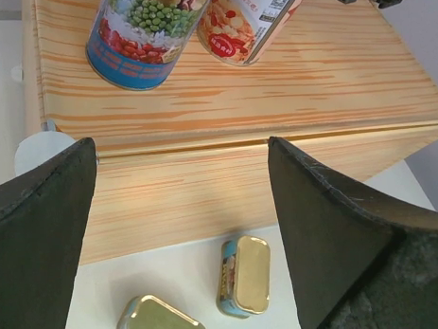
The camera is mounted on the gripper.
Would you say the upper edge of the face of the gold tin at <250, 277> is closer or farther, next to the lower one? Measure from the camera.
farther
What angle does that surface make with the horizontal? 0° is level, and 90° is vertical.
3°
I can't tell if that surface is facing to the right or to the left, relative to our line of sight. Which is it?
right
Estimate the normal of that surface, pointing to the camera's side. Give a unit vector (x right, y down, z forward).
(0.38, -0.41, -0.83)
